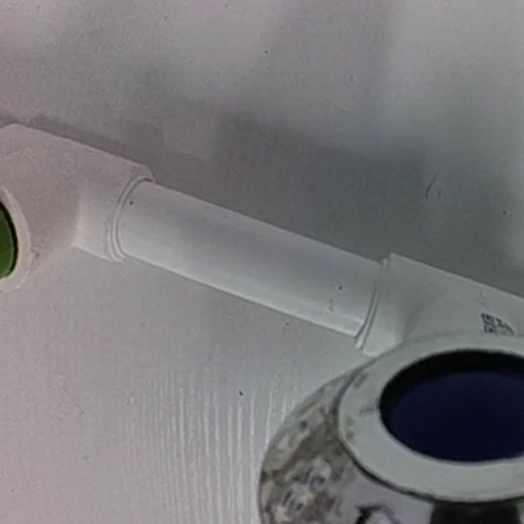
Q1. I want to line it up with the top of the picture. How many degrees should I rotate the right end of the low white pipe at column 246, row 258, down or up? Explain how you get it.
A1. Ends: right column 370, row 304; left column 122, row 210
Result: Turn it 21 degrees up.

